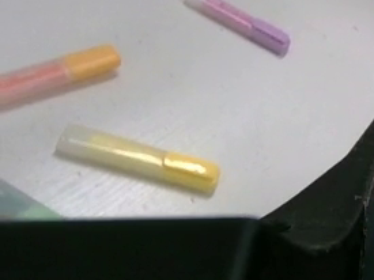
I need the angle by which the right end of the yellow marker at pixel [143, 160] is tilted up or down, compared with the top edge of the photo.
15 degrees down
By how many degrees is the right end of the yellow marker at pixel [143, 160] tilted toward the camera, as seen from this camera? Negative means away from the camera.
7
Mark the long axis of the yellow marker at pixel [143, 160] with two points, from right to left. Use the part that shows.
[217, 181] and [60, 137]
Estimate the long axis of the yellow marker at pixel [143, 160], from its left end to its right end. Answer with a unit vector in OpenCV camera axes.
[0.94, 0.32, -0.07]
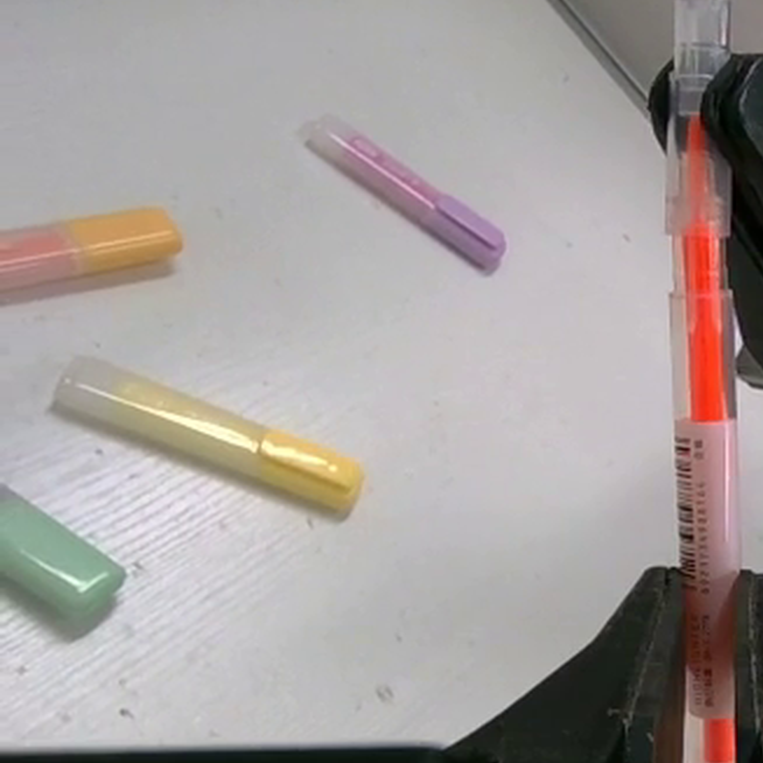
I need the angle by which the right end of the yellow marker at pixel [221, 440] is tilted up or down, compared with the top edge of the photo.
21 degrees down
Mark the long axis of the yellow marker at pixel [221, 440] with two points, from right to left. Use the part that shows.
[359, 492] and [61, 379]
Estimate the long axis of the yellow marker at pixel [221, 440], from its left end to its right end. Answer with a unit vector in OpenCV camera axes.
[0.91, 0.40, 0.01]
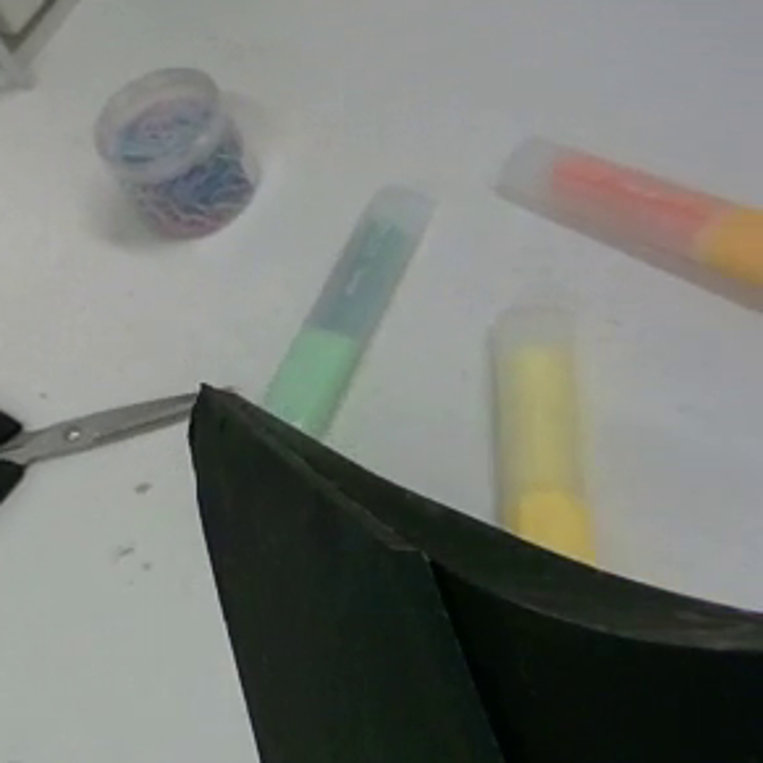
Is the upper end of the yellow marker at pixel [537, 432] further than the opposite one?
Yes
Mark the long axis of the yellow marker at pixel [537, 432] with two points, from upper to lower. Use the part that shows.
[530, 307] and [545, 560]
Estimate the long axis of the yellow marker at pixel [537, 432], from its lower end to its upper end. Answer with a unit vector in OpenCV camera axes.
[0.05, -0.82, 0.57]
